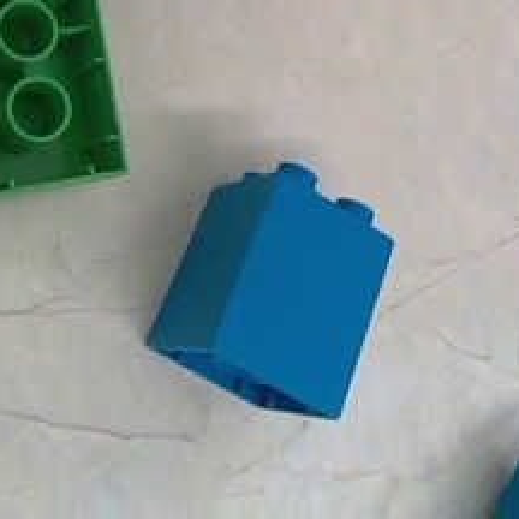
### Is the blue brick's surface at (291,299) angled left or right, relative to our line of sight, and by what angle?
right by 29 degrees

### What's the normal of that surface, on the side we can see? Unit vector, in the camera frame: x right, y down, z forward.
[0.46, -0.04, -0.89]

